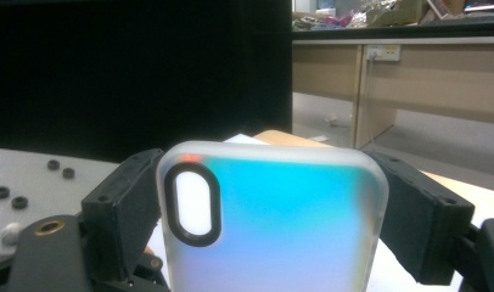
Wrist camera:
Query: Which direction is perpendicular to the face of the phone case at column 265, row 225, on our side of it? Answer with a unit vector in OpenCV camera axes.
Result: x=0.00, y=0.30, z=-0.96
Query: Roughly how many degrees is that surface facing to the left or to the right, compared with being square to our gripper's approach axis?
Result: Left by 2 degrees.
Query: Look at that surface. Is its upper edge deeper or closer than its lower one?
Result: Closer.
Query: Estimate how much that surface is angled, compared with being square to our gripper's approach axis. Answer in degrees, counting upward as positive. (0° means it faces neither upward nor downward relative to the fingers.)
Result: 0
